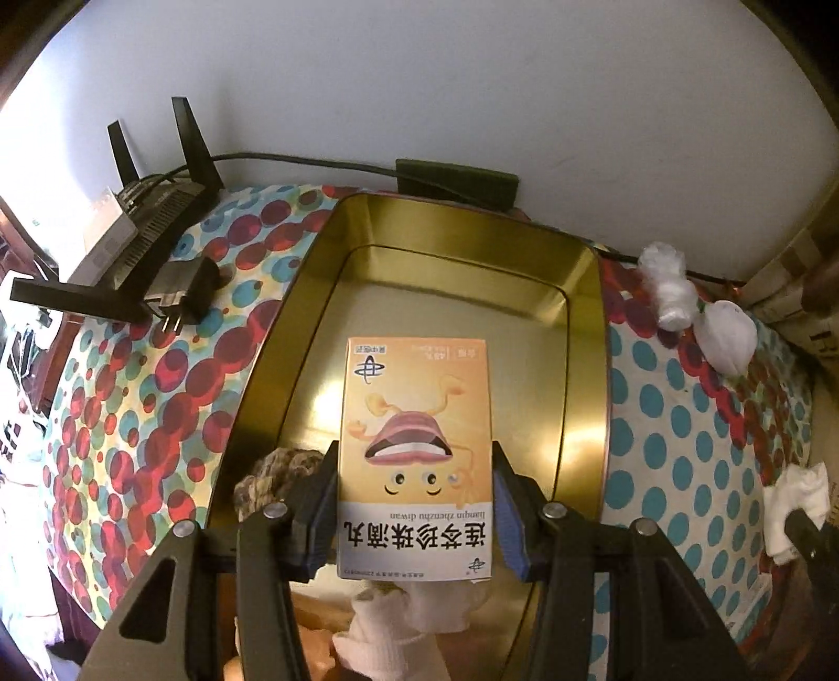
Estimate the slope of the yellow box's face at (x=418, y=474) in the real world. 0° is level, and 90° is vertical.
1 deg

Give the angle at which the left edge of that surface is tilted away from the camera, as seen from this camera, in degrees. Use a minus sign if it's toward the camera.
-2

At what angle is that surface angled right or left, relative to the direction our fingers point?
0 deg

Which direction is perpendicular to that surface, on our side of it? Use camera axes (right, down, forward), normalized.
x=0.03, y=-0.45, z=-0.89

